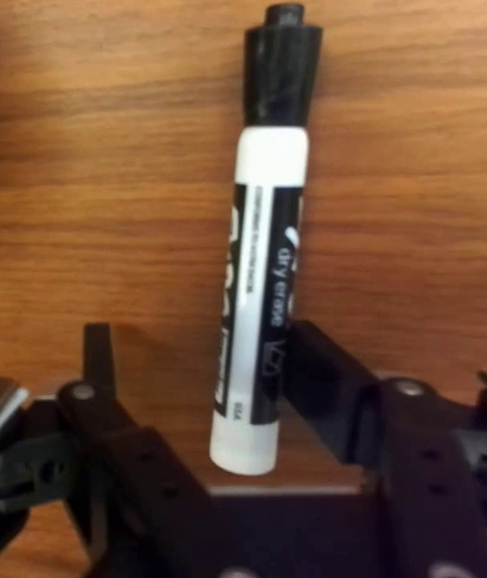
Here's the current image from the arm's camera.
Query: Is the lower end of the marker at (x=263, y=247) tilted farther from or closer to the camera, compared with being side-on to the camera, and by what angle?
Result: farther from the camera by 6 degrees
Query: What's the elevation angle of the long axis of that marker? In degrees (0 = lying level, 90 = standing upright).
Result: 1 degree
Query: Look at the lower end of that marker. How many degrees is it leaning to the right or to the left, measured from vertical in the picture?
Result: to the left by 5 degrees
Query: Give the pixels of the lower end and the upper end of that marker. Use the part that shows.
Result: (x=242, y=474) and (x=286, y=4)
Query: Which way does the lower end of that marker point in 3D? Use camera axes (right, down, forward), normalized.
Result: [-0.09, 0.98, 0.15]
